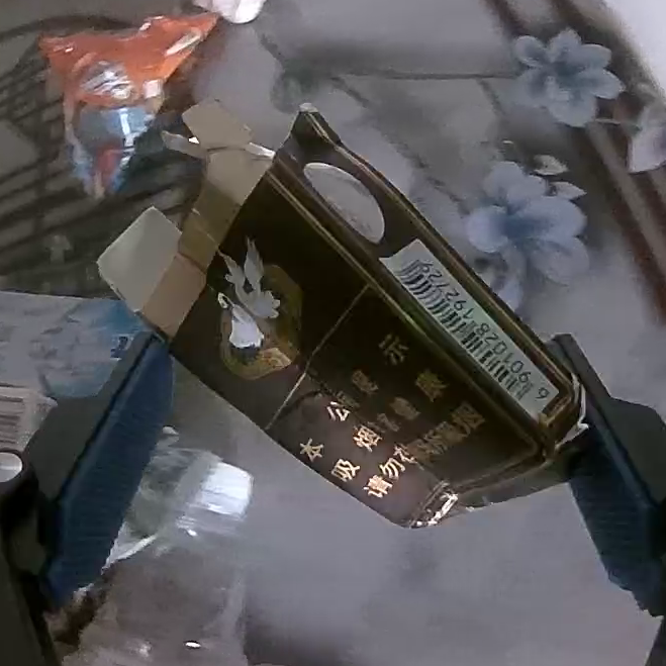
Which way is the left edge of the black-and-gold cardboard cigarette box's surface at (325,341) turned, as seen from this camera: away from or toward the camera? away from the camera
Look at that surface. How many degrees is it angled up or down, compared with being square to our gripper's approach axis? down by 5 degrees
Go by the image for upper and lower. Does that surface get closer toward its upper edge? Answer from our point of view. yes
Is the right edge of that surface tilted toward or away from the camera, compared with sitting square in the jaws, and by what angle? toward the camera by 26 degrees
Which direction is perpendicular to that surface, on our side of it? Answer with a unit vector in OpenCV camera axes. x=-0.46, y=0.49, z=-0.74
